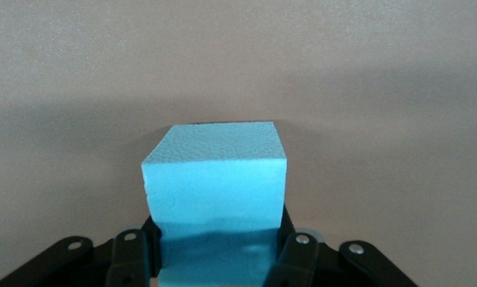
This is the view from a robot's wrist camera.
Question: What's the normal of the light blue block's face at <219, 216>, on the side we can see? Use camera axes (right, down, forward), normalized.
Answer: (0.04, 0.36, -0.93)

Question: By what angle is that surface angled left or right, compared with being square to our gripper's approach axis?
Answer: right by 3 deg

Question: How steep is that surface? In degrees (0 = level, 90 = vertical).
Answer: 4 deg

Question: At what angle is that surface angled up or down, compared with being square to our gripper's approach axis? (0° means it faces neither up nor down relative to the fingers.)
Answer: down by 10 deg

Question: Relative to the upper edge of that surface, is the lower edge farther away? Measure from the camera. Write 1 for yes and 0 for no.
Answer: 1

